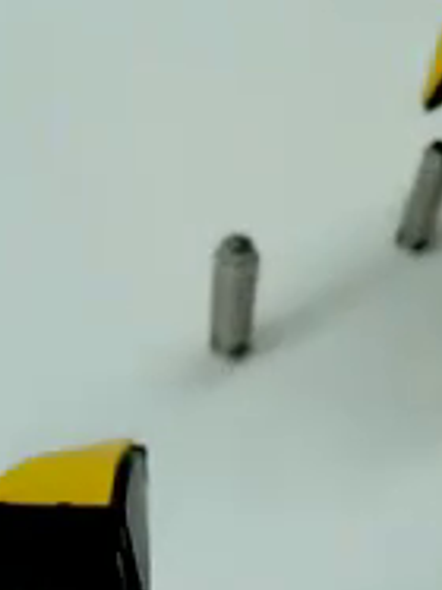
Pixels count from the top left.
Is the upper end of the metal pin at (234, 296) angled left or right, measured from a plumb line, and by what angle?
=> 0 degrees
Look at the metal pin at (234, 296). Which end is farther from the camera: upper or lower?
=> lower
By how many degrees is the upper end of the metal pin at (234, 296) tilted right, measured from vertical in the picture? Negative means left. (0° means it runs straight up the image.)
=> 4
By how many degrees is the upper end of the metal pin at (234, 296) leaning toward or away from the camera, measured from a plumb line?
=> 1 degree away
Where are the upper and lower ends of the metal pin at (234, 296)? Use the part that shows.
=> (238, 235) and (230, 357)
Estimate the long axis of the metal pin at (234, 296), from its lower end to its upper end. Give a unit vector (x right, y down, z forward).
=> [0.03, -0.64, -0.77]
